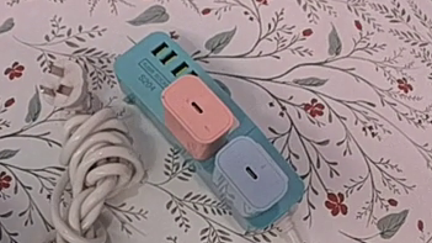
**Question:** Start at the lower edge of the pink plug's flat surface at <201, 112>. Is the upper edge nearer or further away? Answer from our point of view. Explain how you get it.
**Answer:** Normal (right, down, forward): (0.07, -0.31, -0.95)
Result: further away

